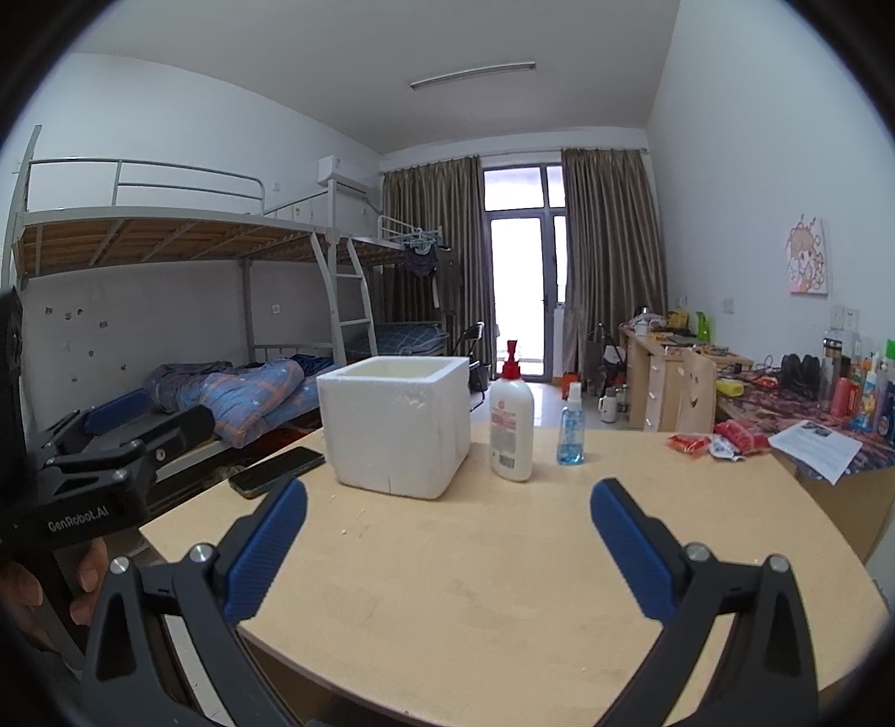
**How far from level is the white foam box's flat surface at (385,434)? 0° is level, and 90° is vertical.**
90 degrees

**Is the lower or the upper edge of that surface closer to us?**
Upper

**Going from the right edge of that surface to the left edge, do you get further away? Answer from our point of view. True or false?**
True

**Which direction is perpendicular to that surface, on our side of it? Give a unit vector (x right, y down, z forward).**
[-0.29, 0.18, -0.94]

